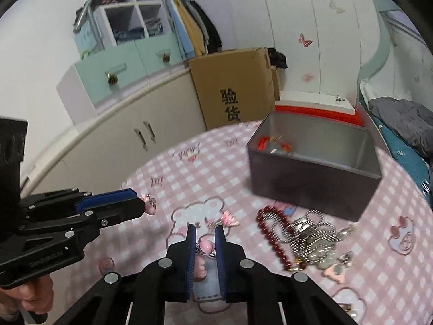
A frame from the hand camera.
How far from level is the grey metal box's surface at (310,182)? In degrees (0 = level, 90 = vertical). 90°.
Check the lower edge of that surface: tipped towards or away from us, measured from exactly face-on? Away.
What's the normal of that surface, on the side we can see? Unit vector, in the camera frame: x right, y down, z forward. (-0.48, 0.61, -0.62)
